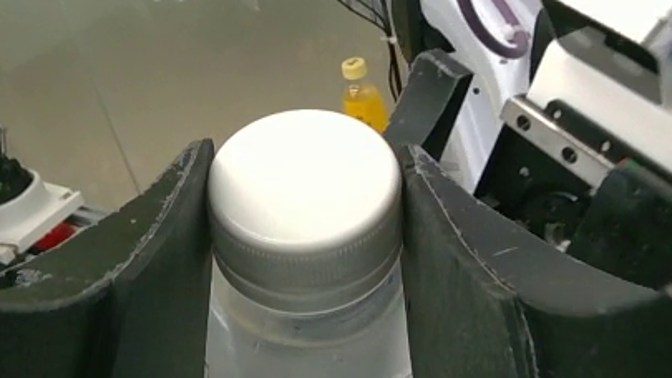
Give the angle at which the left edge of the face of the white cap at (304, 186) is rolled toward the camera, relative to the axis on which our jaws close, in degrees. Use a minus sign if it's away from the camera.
0
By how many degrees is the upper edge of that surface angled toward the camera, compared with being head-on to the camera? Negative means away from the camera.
-40
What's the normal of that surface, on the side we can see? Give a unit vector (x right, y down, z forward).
(0.01, -0.63, -0.77)
